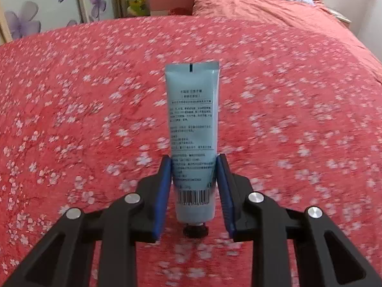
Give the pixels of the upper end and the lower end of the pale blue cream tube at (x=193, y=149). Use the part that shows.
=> (x=189, y=61) and (x=198, y=236)
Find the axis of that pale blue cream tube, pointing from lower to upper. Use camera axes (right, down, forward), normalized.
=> x=-0.05, y=-0.97, z=-0.23
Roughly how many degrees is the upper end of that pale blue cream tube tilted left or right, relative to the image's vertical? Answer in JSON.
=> {"direction": "left", "degrees": 3}
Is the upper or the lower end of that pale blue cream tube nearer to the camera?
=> upper
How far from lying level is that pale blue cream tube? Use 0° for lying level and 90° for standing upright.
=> 47°
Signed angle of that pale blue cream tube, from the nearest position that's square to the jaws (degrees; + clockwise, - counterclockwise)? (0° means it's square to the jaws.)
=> -3
